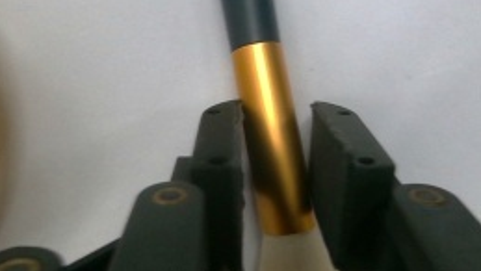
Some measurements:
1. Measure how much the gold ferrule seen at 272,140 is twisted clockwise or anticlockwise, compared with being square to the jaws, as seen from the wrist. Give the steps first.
Ends: upper 256,43; lower 288,234
Axis, lower to upper (right, down, forward): x=-0.17, y=-0.99, z=-0.01
Fingers: x=0.03, y=-0.21, z=0.98
Result: 10 deg anticlockwise
